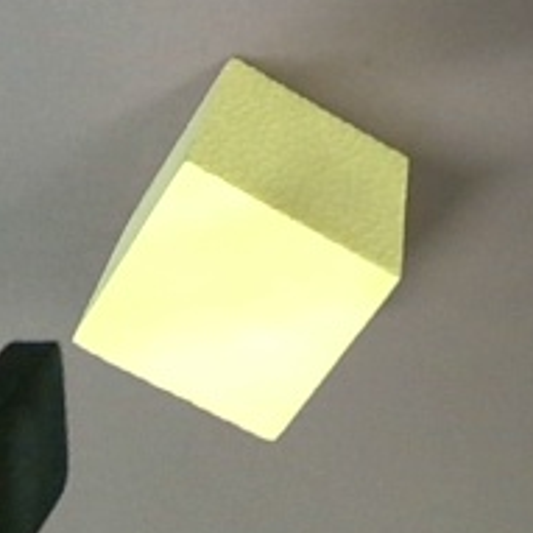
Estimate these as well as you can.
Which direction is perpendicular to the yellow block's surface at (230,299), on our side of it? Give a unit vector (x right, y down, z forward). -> x=-0.14, y=0.57, z=-0.81
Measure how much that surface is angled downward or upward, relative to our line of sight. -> 37° downward
